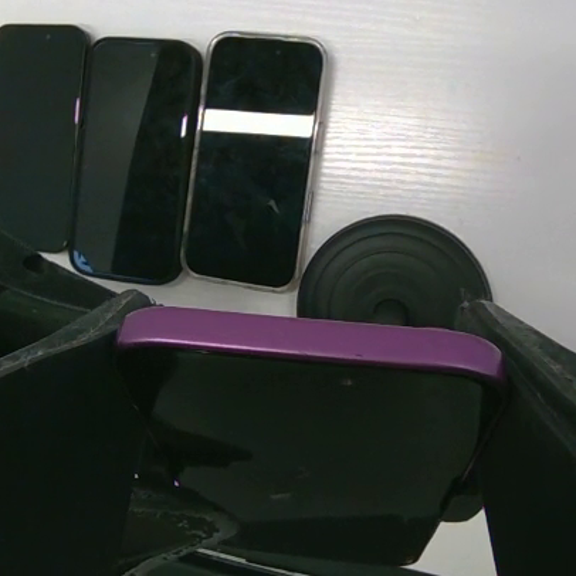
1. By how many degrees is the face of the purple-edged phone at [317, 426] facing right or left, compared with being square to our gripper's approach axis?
4 degrees left
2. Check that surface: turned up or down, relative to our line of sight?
down
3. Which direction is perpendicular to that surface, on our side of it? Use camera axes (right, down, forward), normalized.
x=-0.11, y=0.74, z=-0.67
